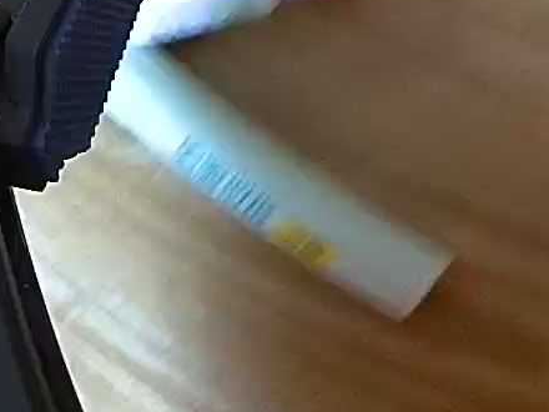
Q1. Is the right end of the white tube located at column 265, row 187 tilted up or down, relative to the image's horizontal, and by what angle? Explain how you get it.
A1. Ends: right column 428, row 292; left column 113, row 66
Result: Down by 36 degrees.

